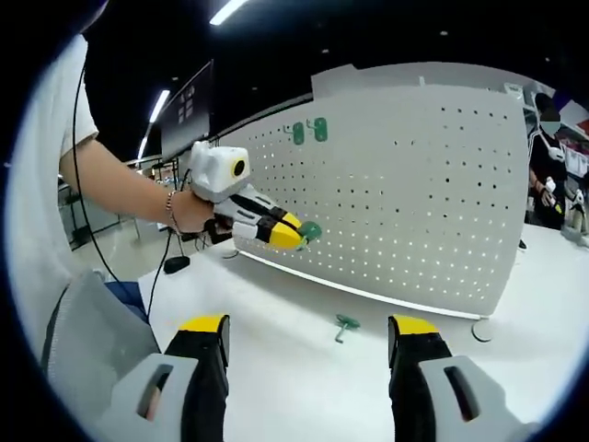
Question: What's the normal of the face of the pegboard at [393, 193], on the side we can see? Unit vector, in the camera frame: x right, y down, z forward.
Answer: x=-0.65, y=0.27, z=-0.71

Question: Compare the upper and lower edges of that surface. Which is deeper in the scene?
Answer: lower

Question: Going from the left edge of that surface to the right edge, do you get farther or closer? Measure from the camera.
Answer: closer

